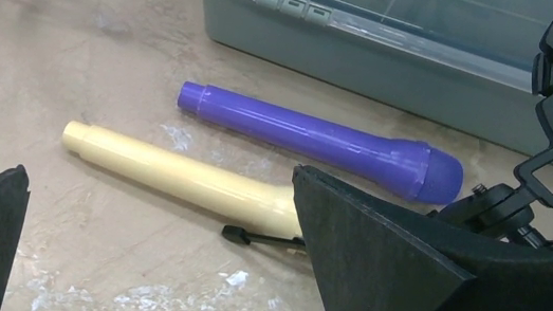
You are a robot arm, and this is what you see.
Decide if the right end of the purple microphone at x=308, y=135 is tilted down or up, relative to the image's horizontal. down
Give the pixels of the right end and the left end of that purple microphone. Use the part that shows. x=460, y=188 and x=180, y=91
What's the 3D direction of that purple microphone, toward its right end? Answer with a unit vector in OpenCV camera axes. (0.94, 0.33, -0.02)
